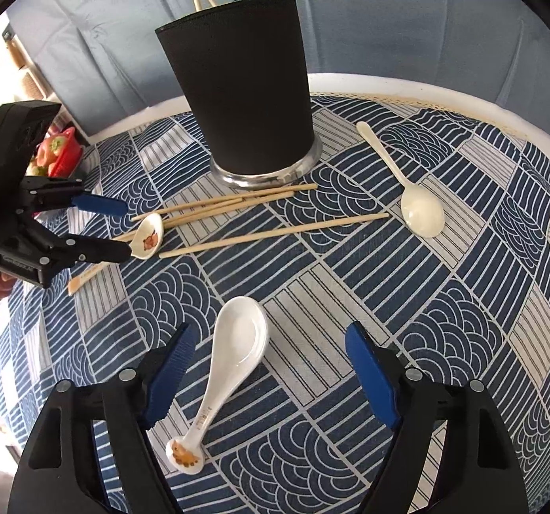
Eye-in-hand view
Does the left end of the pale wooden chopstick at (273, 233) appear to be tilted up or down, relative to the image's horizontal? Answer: down
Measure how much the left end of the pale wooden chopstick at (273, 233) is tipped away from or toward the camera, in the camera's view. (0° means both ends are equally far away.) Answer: 7° away from the camera
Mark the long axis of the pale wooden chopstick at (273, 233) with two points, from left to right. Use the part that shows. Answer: (159, 256) and (388, 214)
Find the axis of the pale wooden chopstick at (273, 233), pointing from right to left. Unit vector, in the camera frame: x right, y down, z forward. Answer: [-0.98, 0.17, 0.10]
